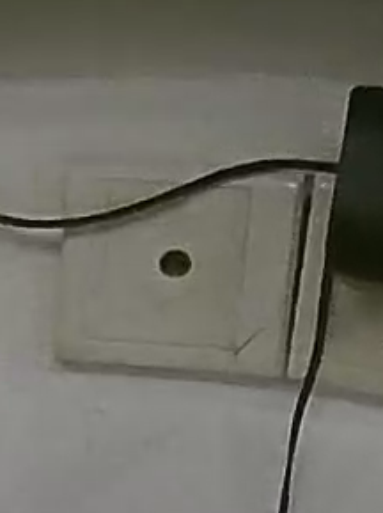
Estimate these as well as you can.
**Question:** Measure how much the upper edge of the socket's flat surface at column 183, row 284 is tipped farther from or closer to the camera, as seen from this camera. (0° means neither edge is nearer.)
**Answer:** 3 deg farther from the camera

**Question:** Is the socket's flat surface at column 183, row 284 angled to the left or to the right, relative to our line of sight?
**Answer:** To the left

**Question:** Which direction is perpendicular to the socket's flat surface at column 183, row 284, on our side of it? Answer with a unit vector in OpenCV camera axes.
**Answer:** [-0.20, -0.07, -0.98]

